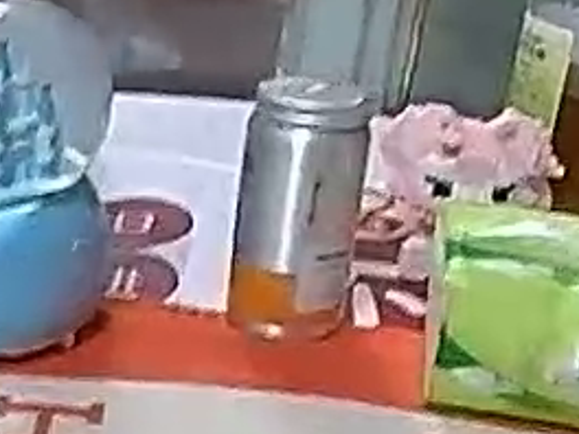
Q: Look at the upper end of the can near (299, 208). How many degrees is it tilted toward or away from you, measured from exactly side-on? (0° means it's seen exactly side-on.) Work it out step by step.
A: Ends: upper (315, 76); lower (284, 340)
Axis, lower to upper (right, down, forward): x=0.09, y=-0.95, z=-0.29
Result: 16° toward
